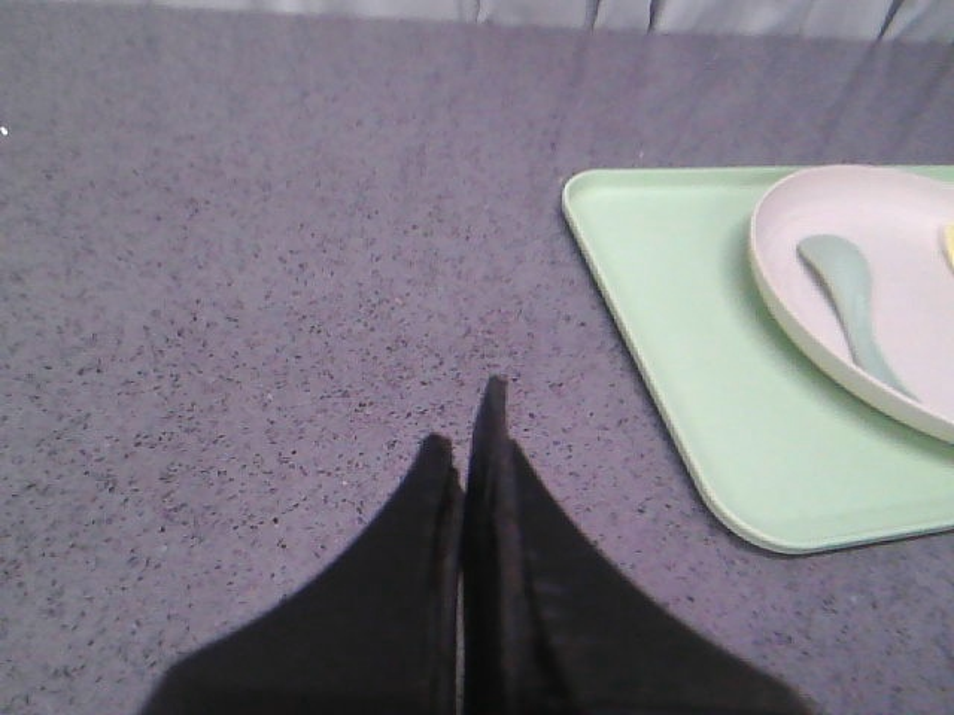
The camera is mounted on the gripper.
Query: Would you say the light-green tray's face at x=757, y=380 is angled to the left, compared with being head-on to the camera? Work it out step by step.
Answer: Normal (right, down, forward): (0.13, -0.67, -0.73)
Result: No.
